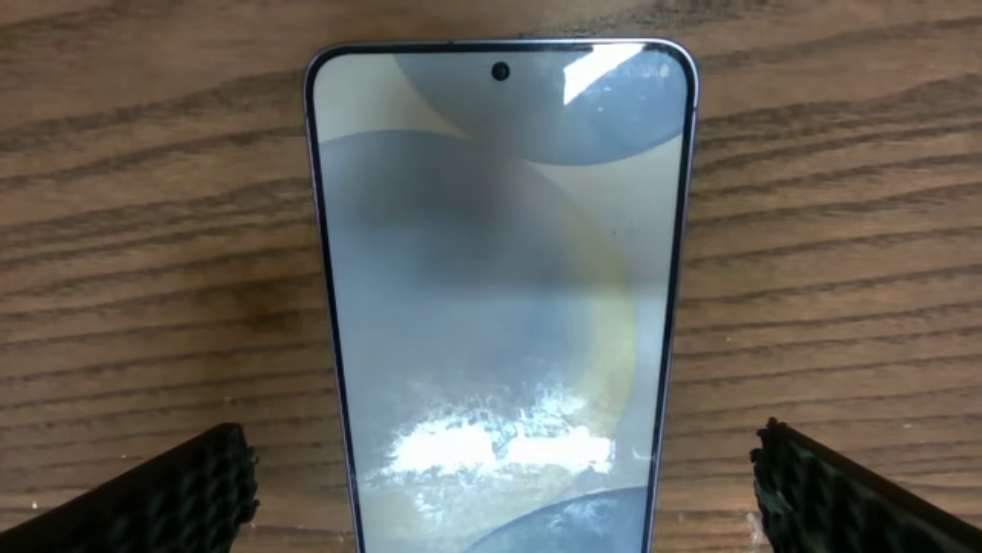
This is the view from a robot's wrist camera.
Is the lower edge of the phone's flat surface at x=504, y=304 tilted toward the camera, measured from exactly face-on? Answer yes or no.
No
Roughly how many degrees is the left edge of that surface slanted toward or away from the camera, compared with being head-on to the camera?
Toward by 2 degrees
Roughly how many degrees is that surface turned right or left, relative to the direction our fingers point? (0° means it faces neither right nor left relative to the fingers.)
Right by 1 degree
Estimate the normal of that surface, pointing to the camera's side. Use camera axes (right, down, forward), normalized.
x=0.01, y=0.29, z=-0.96
